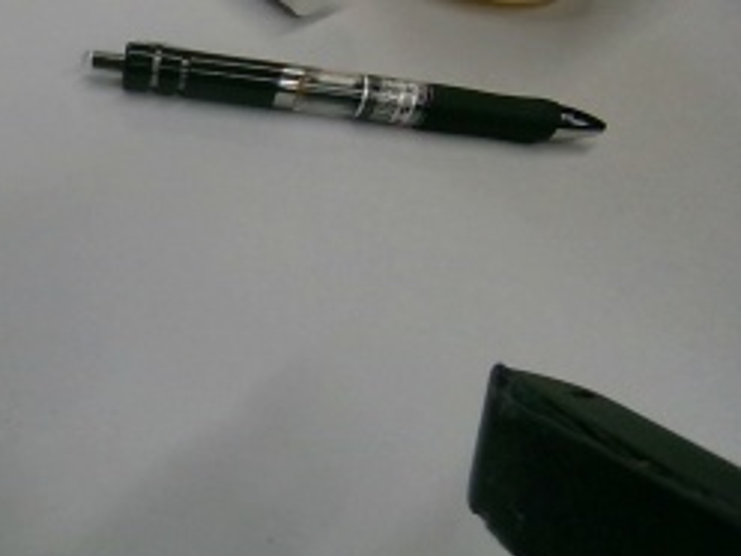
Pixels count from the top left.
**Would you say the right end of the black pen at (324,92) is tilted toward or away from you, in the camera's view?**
away from me

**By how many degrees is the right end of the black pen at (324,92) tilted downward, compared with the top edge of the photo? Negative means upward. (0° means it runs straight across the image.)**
8

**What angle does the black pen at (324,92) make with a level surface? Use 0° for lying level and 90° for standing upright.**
0°

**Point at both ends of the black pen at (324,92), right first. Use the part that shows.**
(602,131) and (87,60)

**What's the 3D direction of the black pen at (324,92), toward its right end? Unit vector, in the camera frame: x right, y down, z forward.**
(0.91, 0.15, 0.38)

